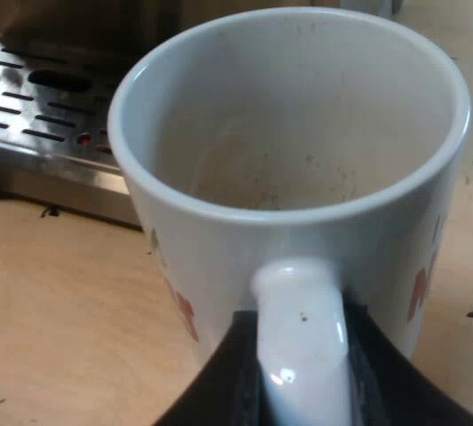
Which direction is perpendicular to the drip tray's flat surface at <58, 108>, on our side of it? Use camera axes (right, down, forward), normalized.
x=-0.13, y=-0.63, z=-0.77
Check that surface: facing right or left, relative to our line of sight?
Left
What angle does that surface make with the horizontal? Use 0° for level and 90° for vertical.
0°
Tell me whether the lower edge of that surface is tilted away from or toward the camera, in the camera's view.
Toward
